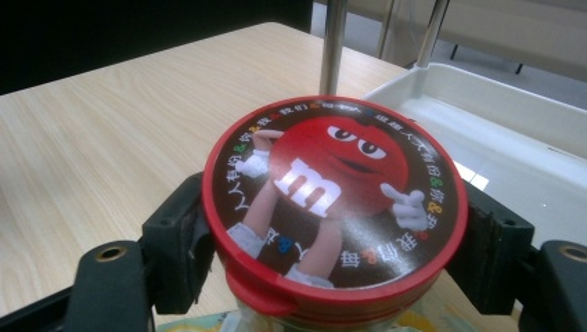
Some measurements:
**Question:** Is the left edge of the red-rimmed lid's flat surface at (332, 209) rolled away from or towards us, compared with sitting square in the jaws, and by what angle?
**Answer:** towards us by 2°

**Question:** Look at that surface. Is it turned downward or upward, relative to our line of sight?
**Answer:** upward

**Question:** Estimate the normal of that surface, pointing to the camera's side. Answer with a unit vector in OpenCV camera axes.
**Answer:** (0.04, -0.65, -0.75)

